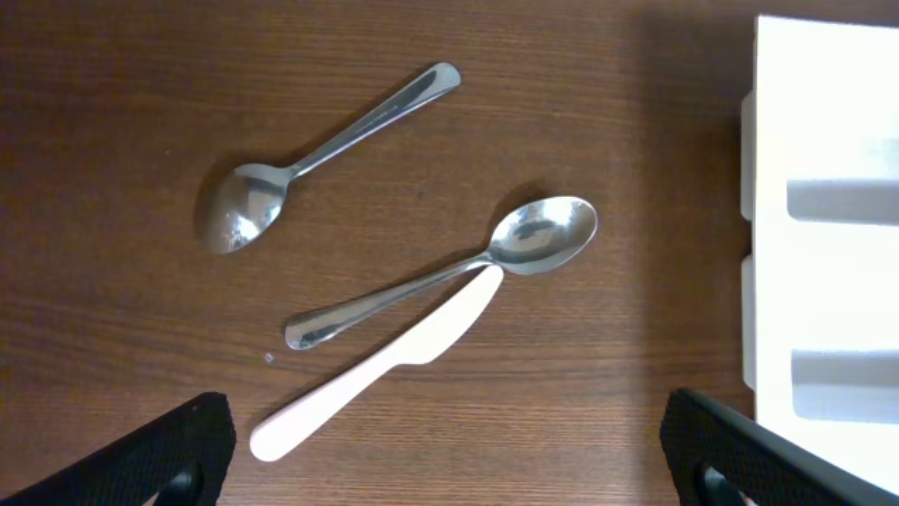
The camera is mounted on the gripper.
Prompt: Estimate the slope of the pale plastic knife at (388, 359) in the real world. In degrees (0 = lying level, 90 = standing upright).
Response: 1°.

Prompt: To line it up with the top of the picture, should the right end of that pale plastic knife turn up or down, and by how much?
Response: Turn it 33° down.

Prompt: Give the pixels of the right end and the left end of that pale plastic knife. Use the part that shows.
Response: (509, 280) and (250, 450)

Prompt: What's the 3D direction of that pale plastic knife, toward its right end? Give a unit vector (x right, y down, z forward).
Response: (0.84, -0.54, 0.07)

